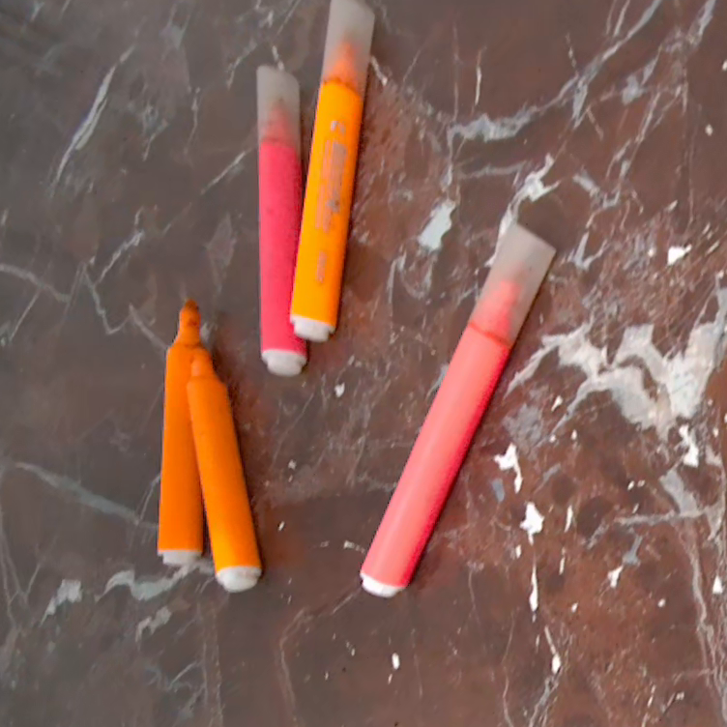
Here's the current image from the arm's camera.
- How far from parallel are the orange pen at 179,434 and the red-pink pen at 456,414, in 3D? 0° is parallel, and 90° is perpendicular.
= 38 deg
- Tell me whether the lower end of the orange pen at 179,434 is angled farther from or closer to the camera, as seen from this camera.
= closer to the camera
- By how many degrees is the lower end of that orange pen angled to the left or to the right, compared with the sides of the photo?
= 0 deg
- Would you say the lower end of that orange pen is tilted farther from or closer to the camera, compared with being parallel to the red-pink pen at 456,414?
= closer to the camera
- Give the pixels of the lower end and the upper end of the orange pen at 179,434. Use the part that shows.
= 179,565 and 179,299
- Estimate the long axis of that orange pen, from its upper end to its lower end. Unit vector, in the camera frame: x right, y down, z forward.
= x=-0.04, y=0.94, z=-0.35
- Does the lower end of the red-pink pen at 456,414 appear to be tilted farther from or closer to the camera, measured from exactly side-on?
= farther from the camera
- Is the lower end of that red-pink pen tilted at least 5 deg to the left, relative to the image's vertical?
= yes
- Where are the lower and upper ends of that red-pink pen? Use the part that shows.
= 378,595 and 533,234
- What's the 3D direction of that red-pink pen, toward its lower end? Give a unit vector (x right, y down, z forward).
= x=-0.39, y=0.90, z=0.20
